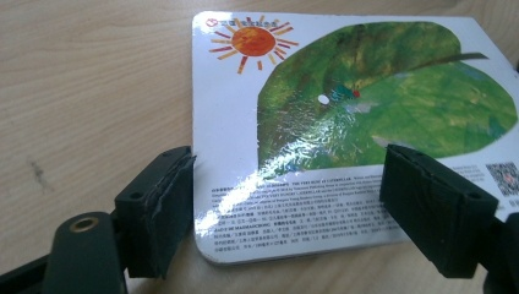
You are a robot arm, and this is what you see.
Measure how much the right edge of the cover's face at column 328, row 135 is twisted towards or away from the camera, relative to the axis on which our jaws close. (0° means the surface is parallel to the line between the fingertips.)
4° away.

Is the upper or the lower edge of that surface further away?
Upper.

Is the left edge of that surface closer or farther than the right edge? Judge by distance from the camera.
Closer.

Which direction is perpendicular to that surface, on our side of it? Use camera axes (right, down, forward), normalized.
[0.08, -0.45, -0.89]

